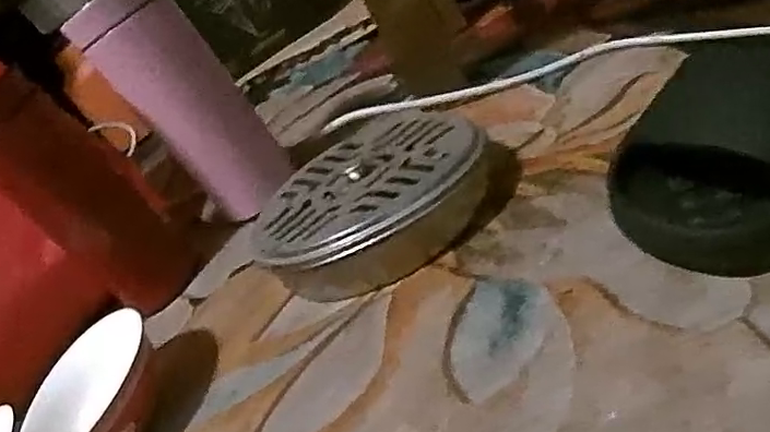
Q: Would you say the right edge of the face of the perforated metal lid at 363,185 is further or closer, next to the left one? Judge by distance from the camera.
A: Closer.
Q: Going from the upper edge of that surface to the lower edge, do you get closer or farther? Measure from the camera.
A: Closer.
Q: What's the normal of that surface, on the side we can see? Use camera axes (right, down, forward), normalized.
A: [-0.45, -0.77, -0.45]
